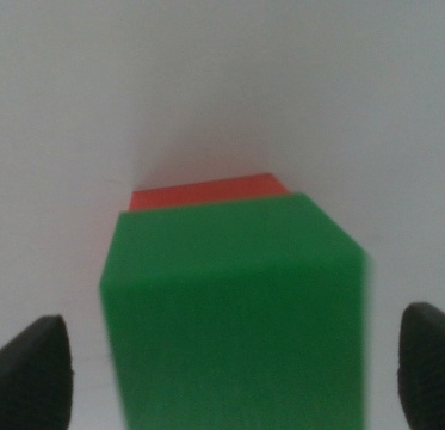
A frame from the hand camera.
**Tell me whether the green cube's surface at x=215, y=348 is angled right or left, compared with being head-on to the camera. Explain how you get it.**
Normal (right, down, forward): (0.16, 0.17, -0.97)
Result: Right

